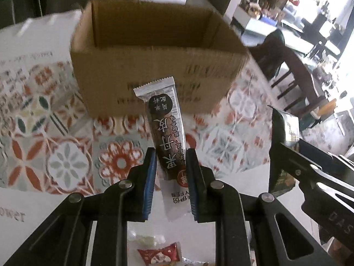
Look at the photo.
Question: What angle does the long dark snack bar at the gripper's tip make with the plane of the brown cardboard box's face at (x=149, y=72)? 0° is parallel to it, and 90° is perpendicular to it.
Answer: 63 degrees

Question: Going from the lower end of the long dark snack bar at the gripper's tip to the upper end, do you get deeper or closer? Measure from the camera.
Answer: closer

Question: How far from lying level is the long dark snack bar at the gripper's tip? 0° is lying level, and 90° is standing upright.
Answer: 29 degrees

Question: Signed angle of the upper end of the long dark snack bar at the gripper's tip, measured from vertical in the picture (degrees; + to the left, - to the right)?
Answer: 9

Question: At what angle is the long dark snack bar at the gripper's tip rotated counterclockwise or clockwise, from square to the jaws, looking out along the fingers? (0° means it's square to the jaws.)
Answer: counterclockwise by 9 degrees

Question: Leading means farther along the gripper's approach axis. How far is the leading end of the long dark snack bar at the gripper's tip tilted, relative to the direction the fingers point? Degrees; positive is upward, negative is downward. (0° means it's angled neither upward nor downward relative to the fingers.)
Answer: 74

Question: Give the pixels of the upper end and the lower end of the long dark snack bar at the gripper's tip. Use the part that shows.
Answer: (x=159, y=78) and (x=180, y=218)

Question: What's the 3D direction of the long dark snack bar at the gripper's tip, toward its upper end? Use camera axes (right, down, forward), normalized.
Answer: (-0.15, -0.98, -0.12)

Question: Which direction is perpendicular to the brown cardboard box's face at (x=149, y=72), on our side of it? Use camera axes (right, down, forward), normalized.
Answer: (0.18, 0.92, -0.35)

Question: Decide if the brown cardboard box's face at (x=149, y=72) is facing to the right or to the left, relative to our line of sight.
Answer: to the right

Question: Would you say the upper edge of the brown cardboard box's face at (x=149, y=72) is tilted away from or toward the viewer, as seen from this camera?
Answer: toward the viewer

